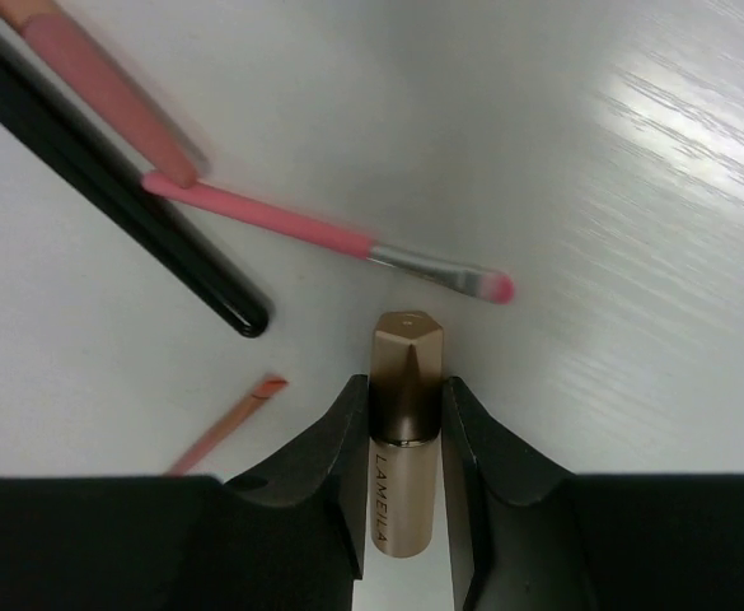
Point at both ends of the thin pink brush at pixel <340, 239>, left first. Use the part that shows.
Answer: <143, 177> and <513, 294>
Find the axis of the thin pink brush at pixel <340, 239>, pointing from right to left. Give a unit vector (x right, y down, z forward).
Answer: x=-0.94, y=-0.31, z=0.14
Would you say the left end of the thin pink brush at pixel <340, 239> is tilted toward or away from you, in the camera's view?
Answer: away
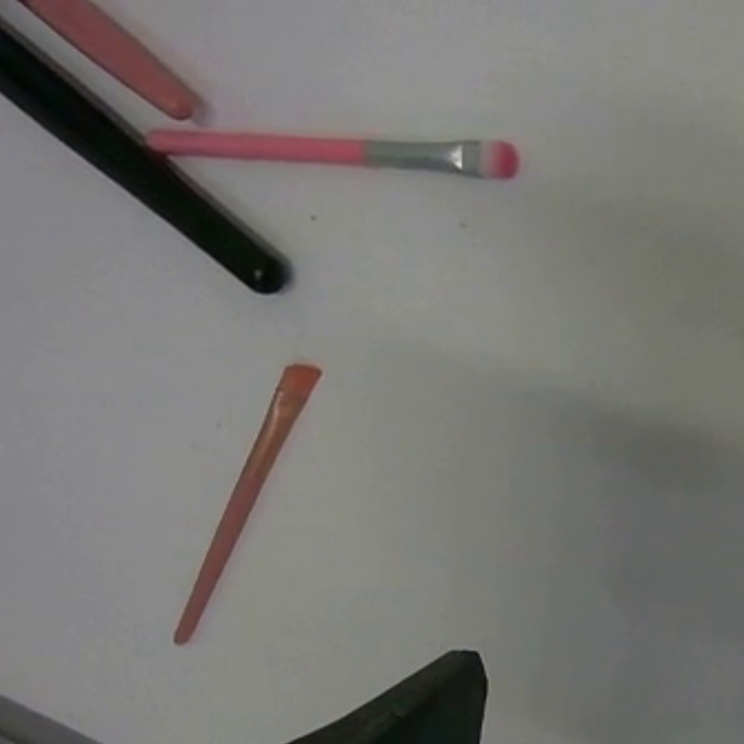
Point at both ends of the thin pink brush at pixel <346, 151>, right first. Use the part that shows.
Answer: <518, 161> and <148, 140>
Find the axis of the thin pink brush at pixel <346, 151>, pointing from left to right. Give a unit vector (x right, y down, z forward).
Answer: x=0.81, y=0.08, z=-0.58
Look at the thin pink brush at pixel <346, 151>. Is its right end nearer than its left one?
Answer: yes
